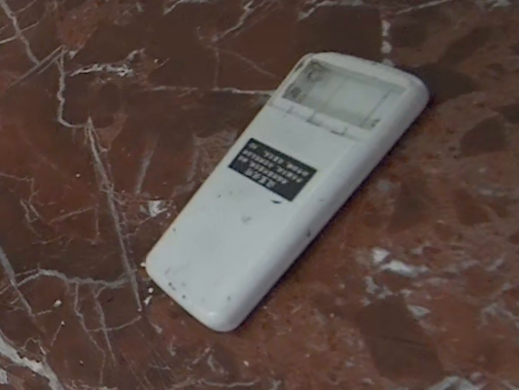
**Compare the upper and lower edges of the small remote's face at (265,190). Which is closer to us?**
Lower.

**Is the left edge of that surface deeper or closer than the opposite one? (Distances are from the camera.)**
Deeper.

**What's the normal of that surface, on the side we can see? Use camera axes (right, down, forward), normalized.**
x=-0.44, y=-0.42, z=-0.79

